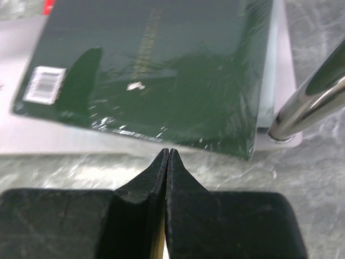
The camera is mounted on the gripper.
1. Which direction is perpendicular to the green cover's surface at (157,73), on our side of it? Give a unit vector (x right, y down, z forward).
(-0.18, -0.25, -0.95)
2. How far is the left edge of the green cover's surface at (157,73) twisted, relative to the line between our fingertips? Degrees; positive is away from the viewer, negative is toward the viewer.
9
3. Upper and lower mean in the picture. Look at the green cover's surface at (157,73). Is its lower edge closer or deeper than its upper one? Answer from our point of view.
Closer
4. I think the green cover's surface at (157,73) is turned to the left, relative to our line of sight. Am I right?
Yes
